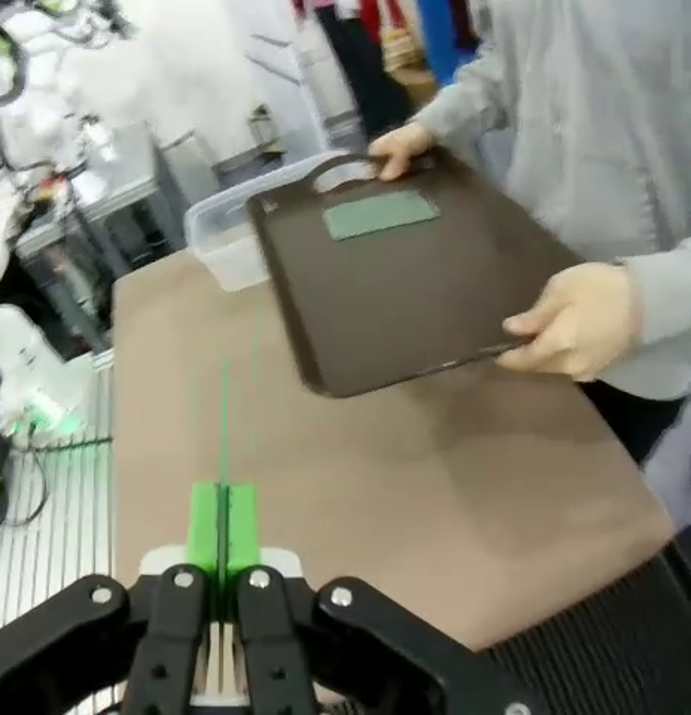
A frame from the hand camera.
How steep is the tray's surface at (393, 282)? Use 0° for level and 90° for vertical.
5°.
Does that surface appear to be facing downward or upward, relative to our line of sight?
Up.
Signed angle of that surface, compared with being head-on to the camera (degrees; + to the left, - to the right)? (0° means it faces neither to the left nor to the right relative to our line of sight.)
7
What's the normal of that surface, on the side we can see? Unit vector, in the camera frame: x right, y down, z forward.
x=-0.12, y=-0.69, z=-0.71
